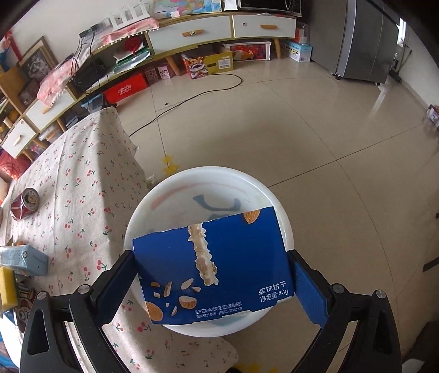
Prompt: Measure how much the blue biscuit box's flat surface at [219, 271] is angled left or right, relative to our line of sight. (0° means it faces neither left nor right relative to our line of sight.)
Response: 4 degrees left

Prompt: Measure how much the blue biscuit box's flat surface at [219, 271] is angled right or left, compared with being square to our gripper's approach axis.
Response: 8 degrees left

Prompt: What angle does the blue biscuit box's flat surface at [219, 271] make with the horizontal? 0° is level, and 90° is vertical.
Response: 8 degrees

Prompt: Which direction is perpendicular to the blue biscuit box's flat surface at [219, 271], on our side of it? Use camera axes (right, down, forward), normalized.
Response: (-0.06, -0.35, -0.93)

